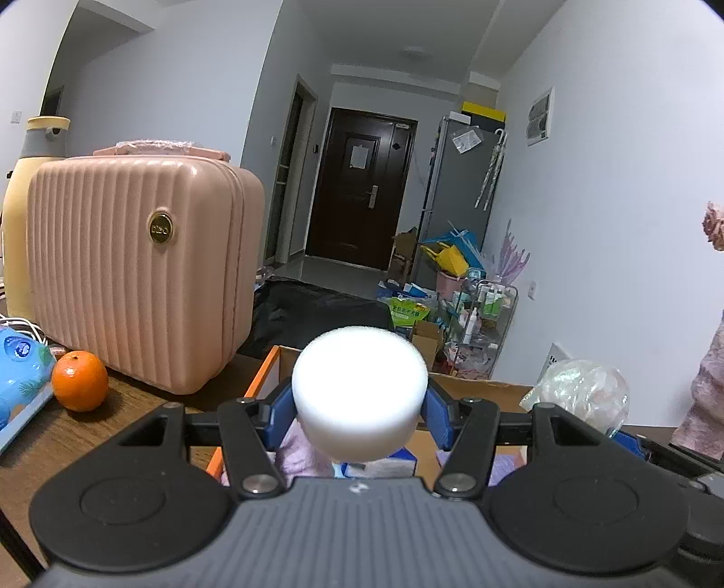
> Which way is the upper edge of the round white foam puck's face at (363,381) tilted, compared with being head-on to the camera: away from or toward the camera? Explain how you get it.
Normal (right, down, forward): (0.03, -0.75, -0.66)
Result: Away from the camera.
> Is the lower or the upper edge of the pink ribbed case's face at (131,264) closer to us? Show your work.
Normal (right, down, forward): (-0.06, 0.27, -0.96)
Result: The upper edge.
